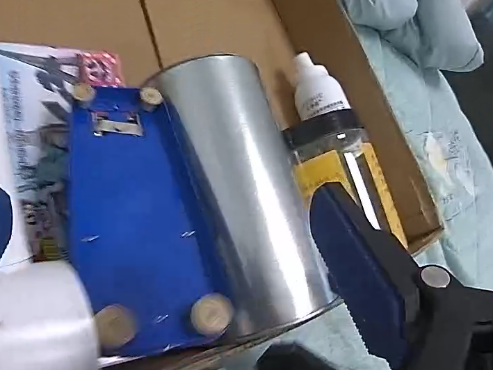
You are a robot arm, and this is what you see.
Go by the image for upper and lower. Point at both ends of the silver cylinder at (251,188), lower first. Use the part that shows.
(288,324) and (209,52)

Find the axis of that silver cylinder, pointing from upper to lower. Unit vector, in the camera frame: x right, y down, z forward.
(0.28, 0.94, -0.21)

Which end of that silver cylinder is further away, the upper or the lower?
upper

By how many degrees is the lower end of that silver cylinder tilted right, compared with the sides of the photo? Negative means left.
16

